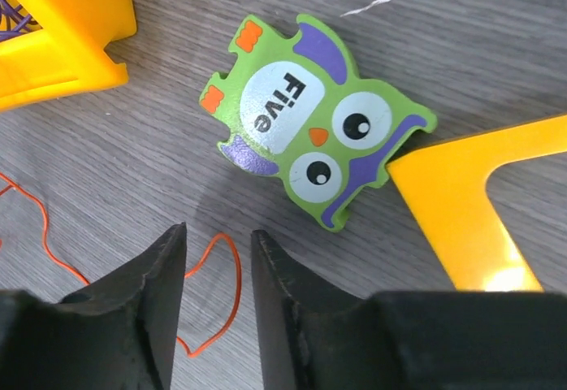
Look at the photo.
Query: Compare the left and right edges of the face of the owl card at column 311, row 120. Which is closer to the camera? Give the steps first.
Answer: Normal (right, down, forward): [-0.29, 0.20, -0.94]
Result: right
